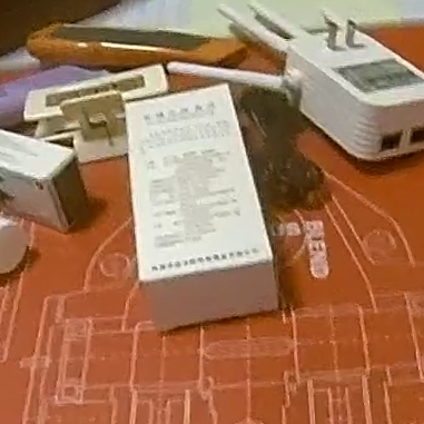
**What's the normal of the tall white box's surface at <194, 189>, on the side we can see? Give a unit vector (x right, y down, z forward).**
[-0.14, -0.73, -0.67]

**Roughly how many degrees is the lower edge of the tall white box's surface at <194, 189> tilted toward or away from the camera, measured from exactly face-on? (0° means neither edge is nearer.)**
toward the camera by 49 deg

